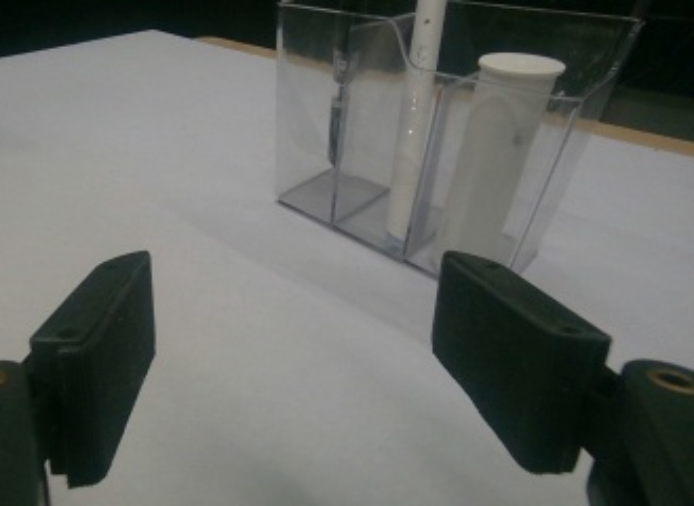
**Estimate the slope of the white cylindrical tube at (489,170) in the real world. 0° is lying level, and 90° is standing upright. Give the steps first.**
Ends: upper (525,54); lower (457,274)
Axis, lower to upper (right, down, forward): [0.10, -0.82, -0.57]
Up: [0.13, -0.81, -0.58]
Result: 88 deg

